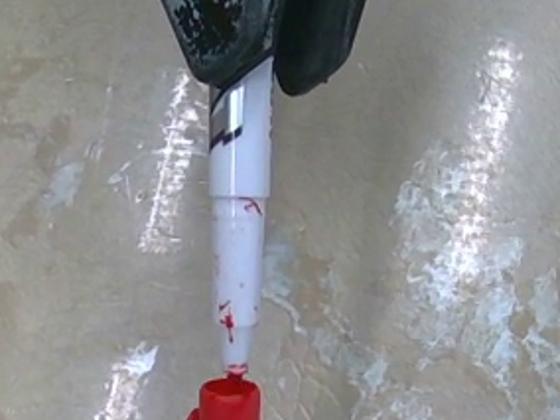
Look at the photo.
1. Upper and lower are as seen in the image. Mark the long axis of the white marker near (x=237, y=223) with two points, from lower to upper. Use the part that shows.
(x=236, y=373) and (x=239, y=59)
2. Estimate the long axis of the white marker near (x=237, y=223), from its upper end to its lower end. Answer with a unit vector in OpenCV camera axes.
(-0.02, 1.00, 0.09)
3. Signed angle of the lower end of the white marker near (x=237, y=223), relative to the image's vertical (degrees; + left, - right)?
1
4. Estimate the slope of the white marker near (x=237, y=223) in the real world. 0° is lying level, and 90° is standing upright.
23 degrees.
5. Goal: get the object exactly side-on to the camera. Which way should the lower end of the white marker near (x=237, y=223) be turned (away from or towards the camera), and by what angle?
Turn it towards the camera by 6 degrees.
